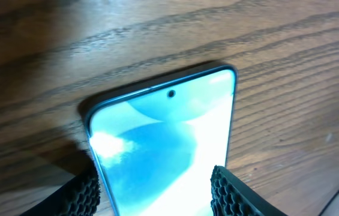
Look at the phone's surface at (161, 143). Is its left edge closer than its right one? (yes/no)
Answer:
yes
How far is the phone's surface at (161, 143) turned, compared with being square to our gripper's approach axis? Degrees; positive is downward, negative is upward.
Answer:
2
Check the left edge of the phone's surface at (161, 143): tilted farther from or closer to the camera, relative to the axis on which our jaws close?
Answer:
closer to the camera
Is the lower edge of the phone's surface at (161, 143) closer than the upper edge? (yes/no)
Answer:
no
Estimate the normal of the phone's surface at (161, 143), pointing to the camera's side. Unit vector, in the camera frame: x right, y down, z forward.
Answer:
[0.48, 0.44, -0.76]
